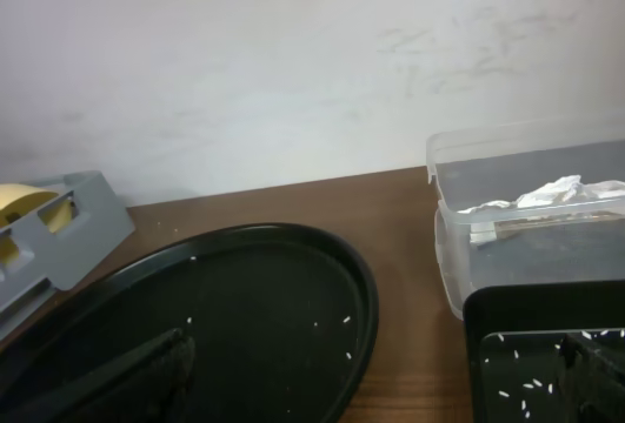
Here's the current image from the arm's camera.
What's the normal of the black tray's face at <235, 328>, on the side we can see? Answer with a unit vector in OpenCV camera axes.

(-0.25, -0.85, -0.45)

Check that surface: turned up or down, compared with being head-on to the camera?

Up

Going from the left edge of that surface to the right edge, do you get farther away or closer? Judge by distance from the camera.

Closer

